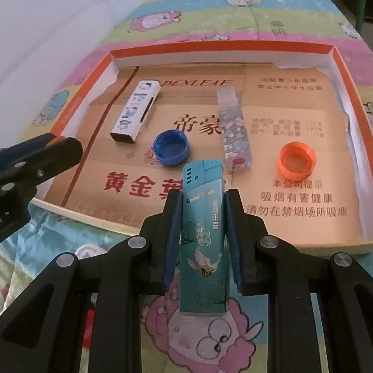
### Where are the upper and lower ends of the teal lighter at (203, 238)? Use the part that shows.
(203, 159) and (204, 315)

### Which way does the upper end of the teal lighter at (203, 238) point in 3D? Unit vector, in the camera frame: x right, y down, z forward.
(0.03, -0.93, 0.37)

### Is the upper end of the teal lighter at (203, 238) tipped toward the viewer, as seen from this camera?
No.

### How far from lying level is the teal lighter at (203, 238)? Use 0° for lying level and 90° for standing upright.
8°.

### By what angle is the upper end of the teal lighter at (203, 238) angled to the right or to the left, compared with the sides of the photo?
0°.

